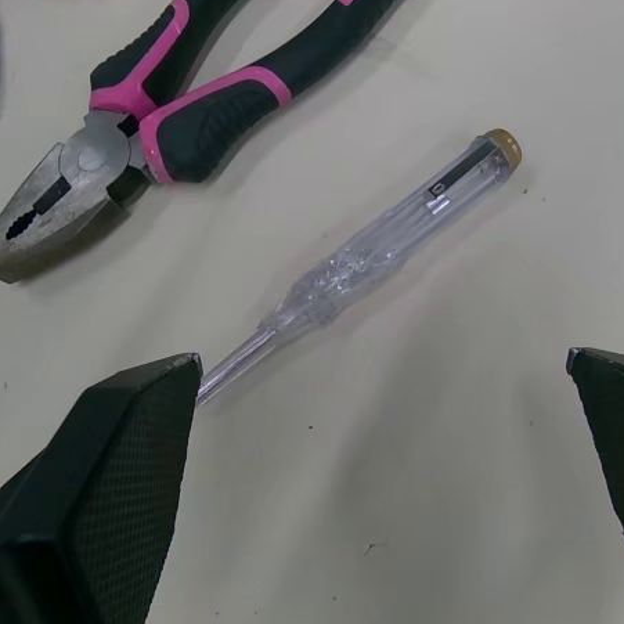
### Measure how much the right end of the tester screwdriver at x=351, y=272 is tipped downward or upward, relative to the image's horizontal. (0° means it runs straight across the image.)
38 degrees upward

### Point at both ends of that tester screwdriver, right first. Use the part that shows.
x=516, y=141 and x=194, y=396

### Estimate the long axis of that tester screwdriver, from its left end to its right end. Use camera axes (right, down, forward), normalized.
[0.78, -0.62, -0.04]

